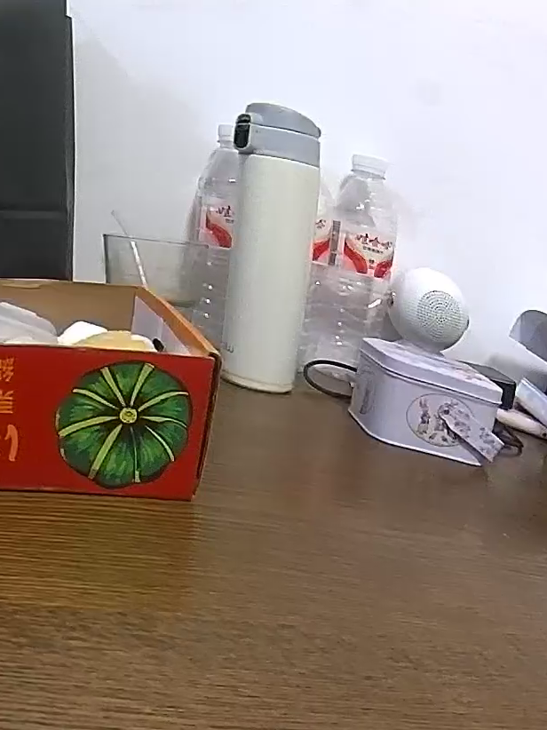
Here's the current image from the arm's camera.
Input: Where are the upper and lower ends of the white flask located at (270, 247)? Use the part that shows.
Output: (278, 104) and (254, 391)
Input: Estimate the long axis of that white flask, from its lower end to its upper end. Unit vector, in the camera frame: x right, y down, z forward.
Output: x=0.17, y=-0.96, z=-0.21
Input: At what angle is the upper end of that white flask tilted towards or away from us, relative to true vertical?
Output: 0°
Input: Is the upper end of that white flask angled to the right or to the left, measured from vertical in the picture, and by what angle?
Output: Right by 5°
